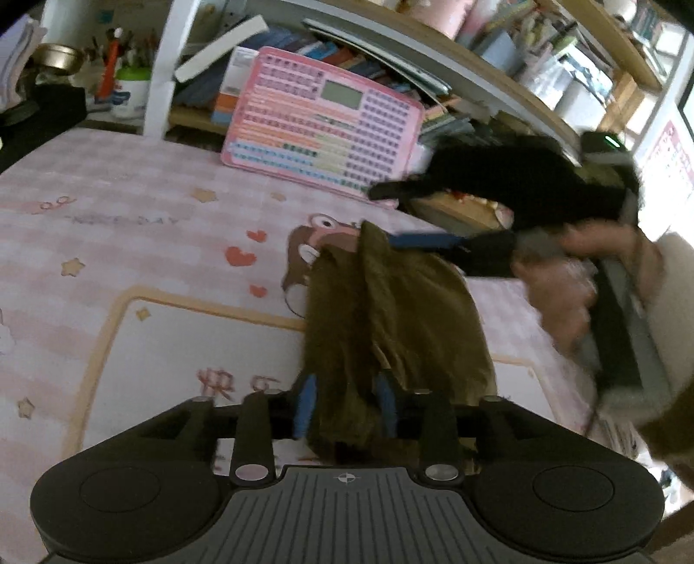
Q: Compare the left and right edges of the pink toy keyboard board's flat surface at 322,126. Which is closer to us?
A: Left
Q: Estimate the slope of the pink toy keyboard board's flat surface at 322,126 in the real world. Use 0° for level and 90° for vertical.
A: 63°
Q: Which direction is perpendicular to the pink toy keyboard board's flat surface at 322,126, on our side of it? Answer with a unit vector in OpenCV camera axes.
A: (0.31, 0.28, -0.91)
